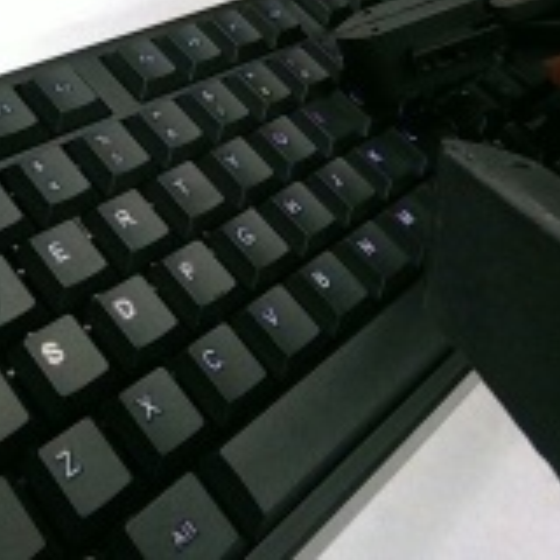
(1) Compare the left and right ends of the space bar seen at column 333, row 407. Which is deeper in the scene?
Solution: The right end
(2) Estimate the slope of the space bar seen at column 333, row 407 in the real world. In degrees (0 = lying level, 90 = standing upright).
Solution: 0°
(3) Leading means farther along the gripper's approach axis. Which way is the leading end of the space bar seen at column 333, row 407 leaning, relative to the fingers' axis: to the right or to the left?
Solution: To the right
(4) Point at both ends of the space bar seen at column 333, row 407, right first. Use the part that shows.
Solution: column 439, row 309 and column 225, row 507
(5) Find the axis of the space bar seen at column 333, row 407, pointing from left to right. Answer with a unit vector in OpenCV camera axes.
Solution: [0.63, -0.44, 0.64]
